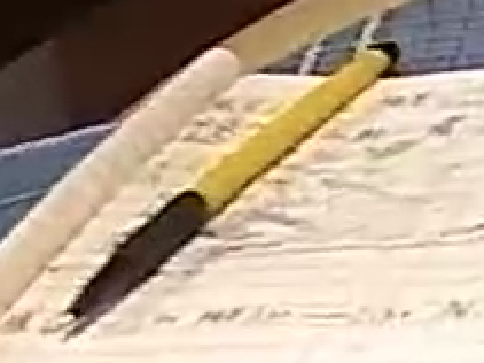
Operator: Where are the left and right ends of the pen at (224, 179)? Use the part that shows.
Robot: (67, 322) and (391, 49)
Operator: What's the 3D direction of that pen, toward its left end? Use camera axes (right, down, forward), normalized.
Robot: x=-0.51, y=0.46, z=-0.73
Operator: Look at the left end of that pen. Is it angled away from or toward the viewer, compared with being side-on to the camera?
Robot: toward
